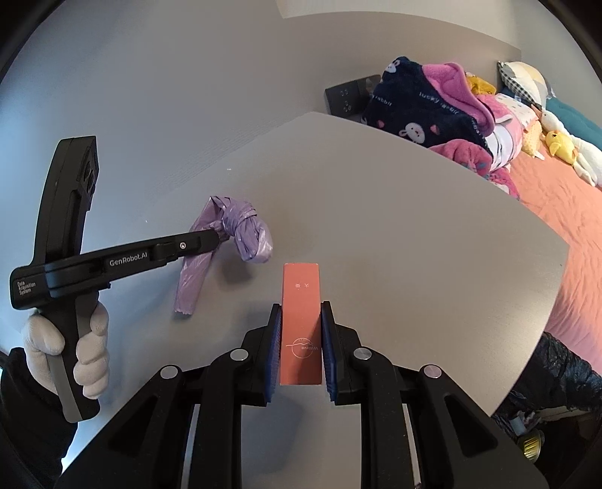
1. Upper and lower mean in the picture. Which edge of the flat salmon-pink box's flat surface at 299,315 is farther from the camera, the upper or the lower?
the upper edge
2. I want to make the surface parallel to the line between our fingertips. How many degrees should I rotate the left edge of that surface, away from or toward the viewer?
turn it toward the viewer by 2 degrees
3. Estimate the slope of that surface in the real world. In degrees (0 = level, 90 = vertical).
14 degrees
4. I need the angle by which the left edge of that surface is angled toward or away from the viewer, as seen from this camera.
away from the viewer by 2 degrees
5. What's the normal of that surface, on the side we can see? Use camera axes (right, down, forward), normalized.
[-0.03, -0.57, -0.82]
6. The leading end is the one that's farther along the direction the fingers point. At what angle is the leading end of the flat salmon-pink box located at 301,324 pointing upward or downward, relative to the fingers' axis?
upward by 43 degrees
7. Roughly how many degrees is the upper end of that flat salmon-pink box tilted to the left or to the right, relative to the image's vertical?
0 degrees
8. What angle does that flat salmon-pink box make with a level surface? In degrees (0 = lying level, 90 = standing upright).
4 degrees
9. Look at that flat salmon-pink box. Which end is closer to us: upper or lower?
the lower end
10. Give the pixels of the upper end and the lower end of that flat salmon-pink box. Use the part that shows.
301,263 and 301,385
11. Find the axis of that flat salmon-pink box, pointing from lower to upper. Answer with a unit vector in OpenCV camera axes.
[0.00, -0.82, 0.57]
